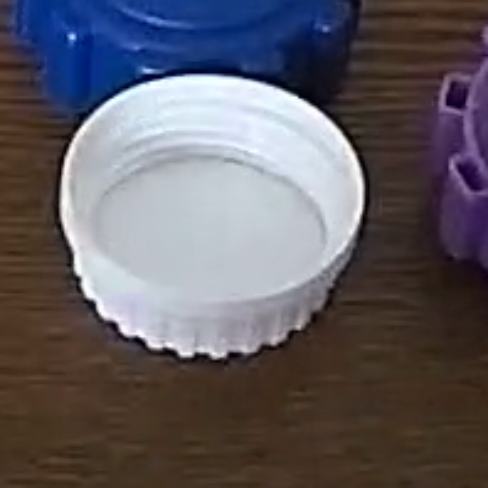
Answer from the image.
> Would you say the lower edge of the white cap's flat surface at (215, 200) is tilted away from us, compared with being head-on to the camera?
no
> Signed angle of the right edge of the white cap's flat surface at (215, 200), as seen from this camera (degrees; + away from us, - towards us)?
5
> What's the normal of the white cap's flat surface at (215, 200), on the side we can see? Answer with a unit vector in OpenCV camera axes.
[0.09, -0.51, -0.86]
